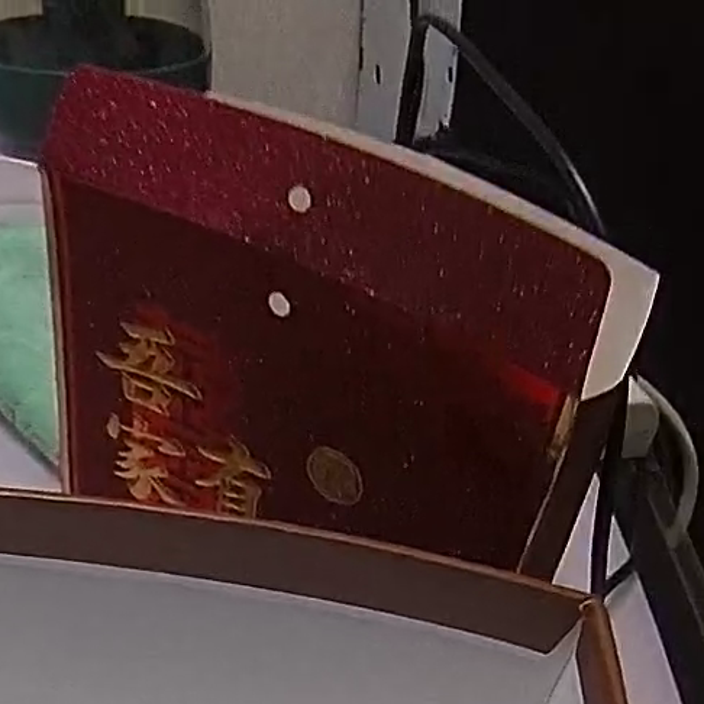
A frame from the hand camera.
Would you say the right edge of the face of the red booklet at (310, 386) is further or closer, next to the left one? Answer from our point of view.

closer

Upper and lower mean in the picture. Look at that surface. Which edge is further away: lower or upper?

lower

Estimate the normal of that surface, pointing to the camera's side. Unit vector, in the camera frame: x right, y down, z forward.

x=-0.47, y=0.35, z=-0.81

